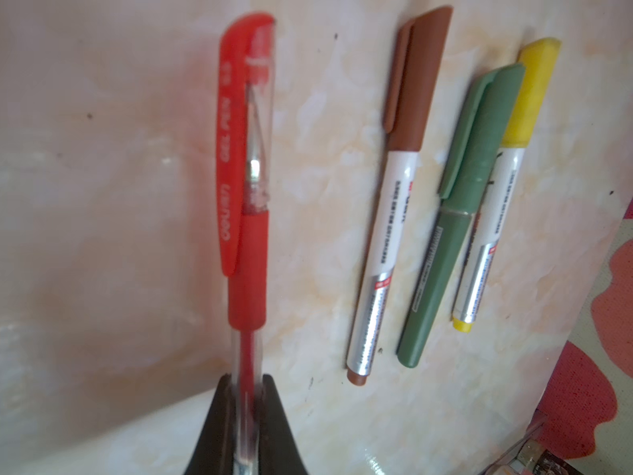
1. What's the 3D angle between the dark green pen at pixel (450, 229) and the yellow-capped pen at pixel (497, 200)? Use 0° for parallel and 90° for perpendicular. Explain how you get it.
Ends: lower (406, 366); upper (501, 64)
Axis, upper to lower (right, down, forward): x=-0.18, y=0.95, z=0.26
Other ends: upper (549, 37); lower (457, 329)
Other axis, lower to upper: x=0.09, y=-0.93, z=-0.34
Result: 7°
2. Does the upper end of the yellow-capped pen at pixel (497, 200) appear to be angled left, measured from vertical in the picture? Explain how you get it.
Ends: upper (549, 37); lower (457, 329)
Result: no
